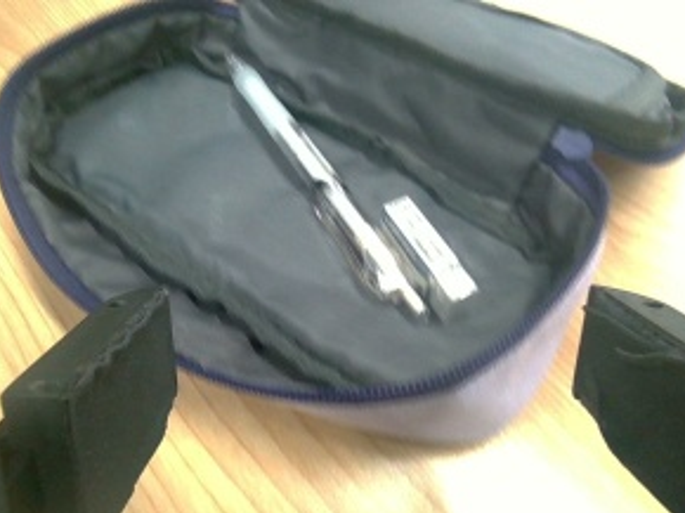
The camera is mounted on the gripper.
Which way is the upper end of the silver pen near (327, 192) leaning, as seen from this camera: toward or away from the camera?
away
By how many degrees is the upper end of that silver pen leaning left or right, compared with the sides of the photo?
left by 34 degrees
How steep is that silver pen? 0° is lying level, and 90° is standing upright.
3 degrees
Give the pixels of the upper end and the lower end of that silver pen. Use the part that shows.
(231, 52) and (415, 321)
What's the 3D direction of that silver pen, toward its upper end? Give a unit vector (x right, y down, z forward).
x=-0.49, y=-0.75, z=0.43
